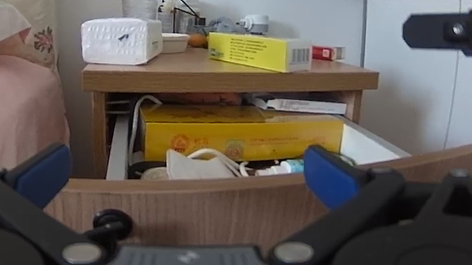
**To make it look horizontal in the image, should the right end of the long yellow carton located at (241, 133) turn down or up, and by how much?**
turn it up by 4°

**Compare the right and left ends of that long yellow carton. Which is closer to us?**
the left end

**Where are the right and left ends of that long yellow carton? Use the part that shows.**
(343, 138) and (140, 123)

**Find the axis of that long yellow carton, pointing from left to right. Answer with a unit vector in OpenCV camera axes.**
(0.94, 0.08, 0.32)

